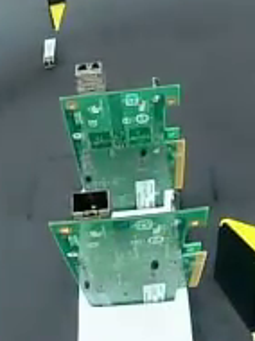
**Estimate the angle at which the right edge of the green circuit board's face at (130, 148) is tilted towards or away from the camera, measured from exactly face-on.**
away by 9 deg

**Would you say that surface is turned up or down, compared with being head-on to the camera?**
down

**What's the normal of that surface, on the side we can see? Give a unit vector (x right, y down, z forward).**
x=0.10, y=0.80, z=-0.59

